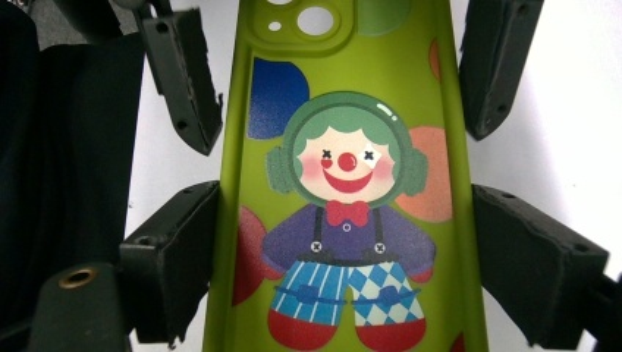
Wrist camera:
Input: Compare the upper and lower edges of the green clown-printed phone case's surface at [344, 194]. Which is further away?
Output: Upper
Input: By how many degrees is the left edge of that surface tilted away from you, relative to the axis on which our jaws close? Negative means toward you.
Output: 1
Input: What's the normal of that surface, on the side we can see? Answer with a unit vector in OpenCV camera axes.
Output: (-0.02, -0.23, -0.97)
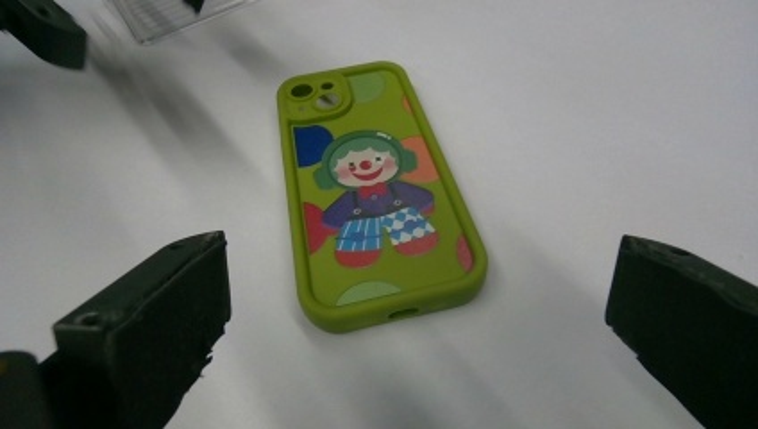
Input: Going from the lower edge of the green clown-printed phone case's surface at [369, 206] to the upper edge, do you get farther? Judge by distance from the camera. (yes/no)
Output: Yes
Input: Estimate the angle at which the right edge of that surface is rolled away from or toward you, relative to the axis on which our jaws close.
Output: Toward by 3°
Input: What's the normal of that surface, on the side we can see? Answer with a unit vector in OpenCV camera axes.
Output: (-0.04, -0.58, -0.82)
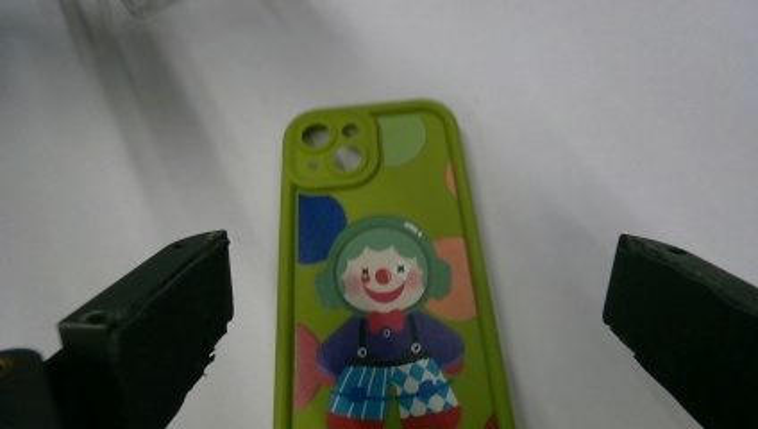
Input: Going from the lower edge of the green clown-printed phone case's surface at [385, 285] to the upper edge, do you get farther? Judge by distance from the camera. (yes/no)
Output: Yes
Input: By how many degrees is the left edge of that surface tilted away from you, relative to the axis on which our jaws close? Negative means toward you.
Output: 4
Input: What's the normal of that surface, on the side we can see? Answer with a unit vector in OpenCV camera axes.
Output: (-0.05, -0.41, -0.91)
